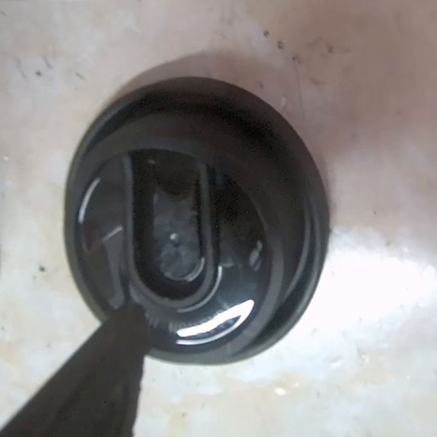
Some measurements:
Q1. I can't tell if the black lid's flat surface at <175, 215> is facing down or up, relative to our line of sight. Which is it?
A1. Down.

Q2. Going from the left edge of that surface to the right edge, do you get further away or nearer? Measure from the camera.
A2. Nearer.

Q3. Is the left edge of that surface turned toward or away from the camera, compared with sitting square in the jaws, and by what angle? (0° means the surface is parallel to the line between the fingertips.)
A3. 11° away from the camera.

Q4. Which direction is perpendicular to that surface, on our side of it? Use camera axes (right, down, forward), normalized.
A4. [-0.36, 0.28, -0.89]

